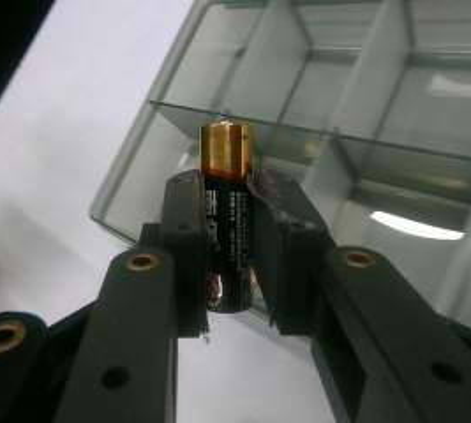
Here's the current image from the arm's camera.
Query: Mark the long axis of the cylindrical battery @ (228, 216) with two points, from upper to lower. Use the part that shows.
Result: (223, 122) and (233, 311)
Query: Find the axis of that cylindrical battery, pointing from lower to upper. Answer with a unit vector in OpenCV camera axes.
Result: x=-0.05, y=-0.99, z=-0.14
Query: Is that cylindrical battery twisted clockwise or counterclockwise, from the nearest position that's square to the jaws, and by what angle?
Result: CCW by 4 deg
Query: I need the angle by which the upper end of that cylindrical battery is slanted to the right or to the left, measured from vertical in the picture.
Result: left by 3 deg
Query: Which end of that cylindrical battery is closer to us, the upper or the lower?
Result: upper
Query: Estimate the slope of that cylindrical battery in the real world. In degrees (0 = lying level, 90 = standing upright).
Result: 27 deg
